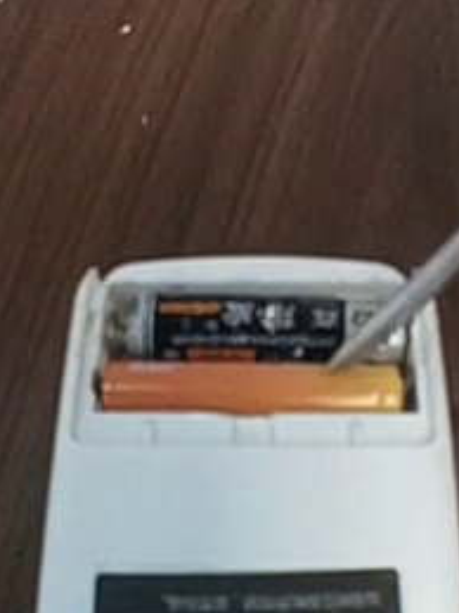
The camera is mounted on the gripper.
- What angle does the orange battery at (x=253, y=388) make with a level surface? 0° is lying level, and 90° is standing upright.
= 9 degrees
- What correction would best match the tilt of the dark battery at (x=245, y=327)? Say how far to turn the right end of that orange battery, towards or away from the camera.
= 0 degrees
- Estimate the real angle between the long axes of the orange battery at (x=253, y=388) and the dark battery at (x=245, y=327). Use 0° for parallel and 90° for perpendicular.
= 0 degrees
